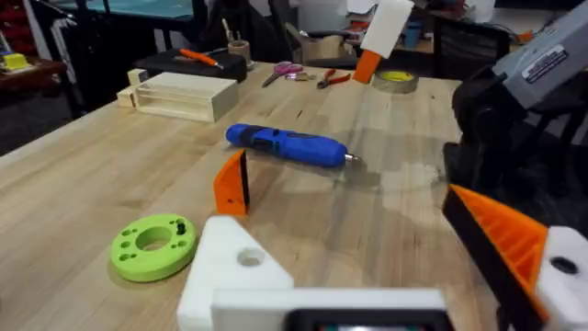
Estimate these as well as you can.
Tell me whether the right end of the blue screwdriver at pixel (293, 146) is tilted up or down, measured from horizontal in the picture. down
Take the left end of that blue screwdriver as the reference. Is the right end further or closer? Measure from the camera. closer
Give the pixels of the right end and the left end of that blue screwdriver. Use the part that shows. (359, 160) and (226, 132)
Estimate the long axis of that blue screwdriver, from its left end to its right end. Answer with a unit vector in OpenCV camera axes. x=0.91, y=0.21, z=-0.37
